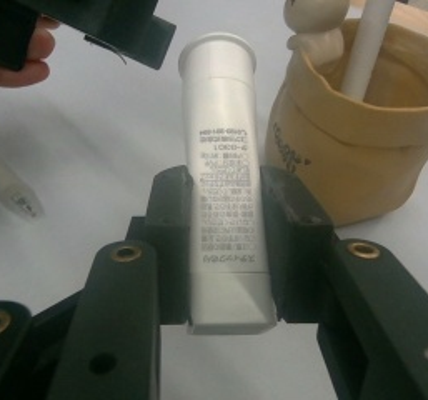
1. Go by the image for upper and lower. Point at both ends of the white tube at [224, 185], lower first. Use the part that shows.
[235, 333] and [212, 33]
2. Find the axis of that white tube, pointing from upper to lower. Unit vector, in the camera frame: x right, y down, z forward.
x=0.06, y=0.92, z=-0.39
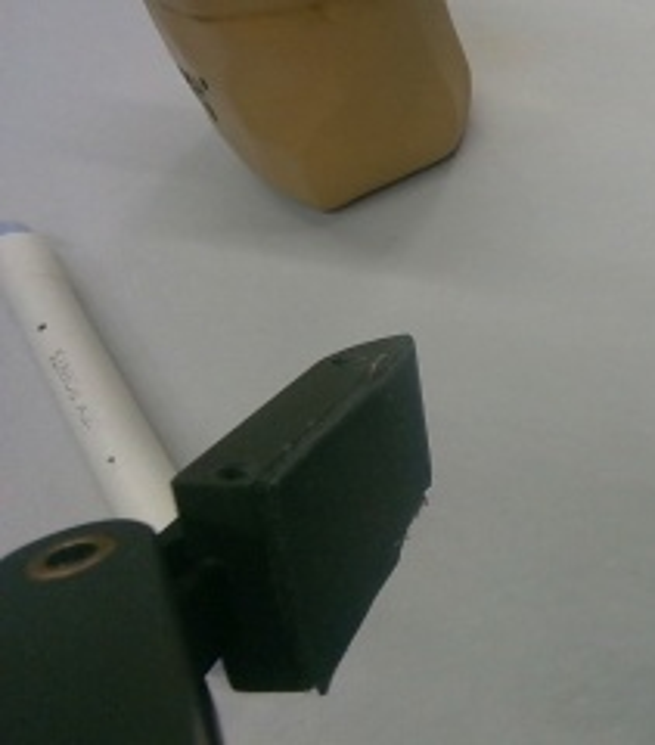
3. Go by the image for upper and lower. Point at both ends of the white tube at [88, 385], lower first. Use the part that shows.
[154, 531] and [13, 223]
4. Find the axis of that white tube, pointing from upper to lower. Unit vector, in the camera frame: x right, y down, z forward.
x=0.40, y=0.63, z=-0.67
